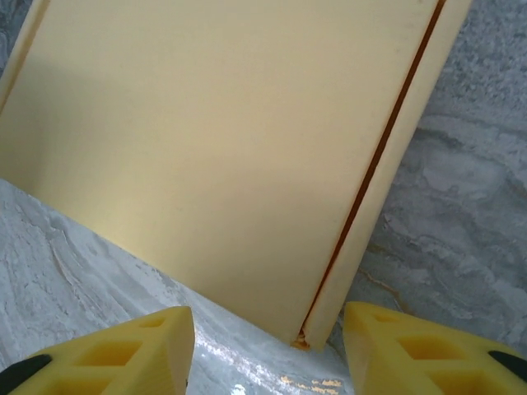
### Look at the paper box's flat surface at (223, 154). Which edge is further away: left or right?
The left edge.

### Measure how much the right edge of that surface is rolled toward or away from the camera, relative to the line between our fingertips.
18 deg toward the camera.

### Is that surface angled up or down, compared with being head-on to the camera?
Up.

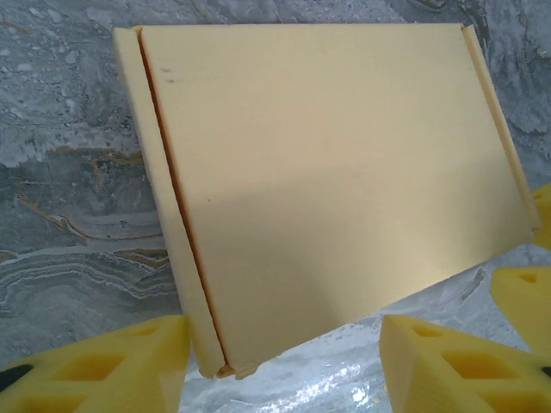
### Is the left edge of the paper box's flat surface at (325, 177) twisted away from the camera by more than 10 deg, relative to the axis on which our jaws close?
No.

